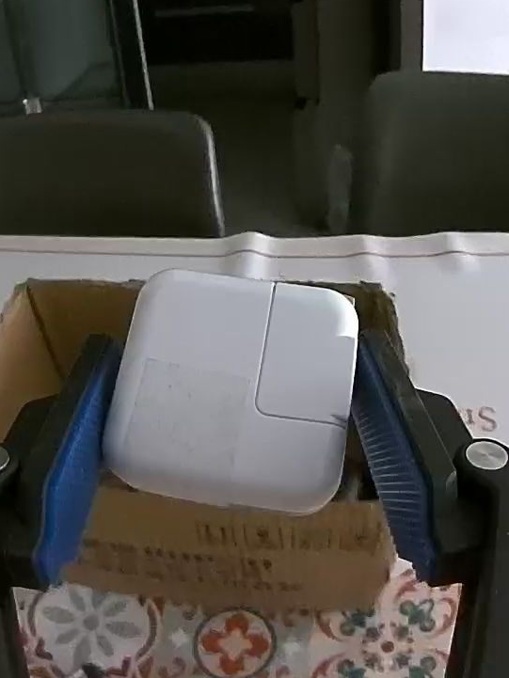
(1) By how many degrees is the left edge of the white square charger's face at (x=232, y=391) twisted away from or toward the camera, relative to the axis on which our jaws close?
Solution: away by 1°
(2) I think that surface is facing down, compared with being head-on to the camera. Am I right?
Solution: no
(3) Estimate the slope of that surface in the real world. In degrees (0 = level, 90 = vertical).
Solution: 29°
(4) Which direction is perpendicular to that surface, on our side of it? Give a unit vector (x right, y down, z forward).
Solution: (0.02, -0.30, -0.95)
